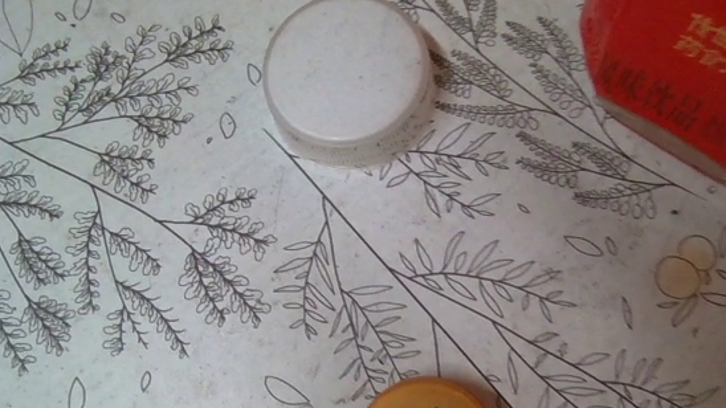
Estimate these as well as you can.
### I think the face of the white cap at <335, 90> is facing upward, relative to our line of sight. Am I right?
yes

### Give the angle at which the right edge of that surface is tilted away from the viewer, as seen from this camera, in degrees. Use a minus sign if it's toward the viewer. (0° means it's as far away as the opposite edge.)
-5

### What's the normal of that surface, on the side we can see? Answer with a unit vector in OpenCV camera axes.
x=-0.03, y=-0.36, z=-0.93

